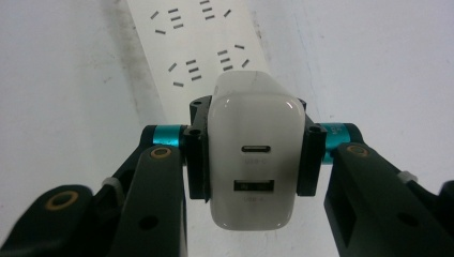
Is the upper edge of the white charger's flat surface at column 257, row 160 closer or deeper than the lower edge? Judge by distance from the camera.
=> closer
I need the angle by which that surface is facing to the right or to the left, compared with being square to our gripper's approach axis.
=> 1 degree right
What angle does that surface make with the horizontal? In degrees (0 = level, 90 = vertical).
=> 24 degrees
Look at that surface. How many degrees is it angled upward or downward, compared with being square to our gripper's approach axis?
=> 2 degrees down
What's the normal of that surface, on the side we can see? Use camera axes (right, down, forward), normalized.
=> (0.03, 0.35, -0.94)
